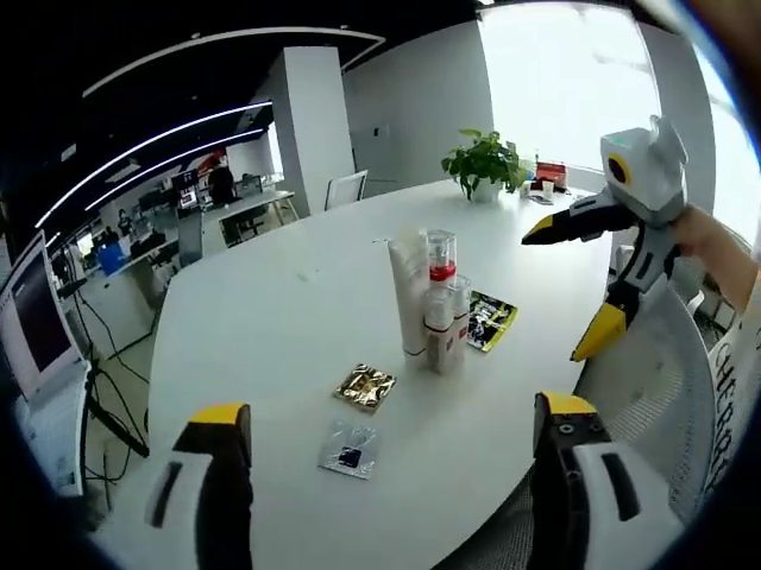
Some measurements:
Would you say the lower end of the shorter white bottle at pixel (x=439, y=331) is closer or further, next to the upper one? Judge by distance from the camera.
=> Further
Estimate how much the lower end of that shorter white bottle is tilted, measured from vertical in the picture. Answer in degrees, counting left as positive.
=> -2
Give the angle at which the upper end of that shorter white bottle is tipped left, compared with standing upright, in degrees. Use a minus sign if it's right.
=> 2
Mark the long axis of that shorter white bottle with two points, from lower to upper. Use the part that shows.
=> (x=440, y=373) and (x=437, y=288)
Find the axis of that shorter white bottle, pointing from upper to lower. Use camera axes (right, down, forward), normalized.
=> (0.15, 0.89, 0.43)
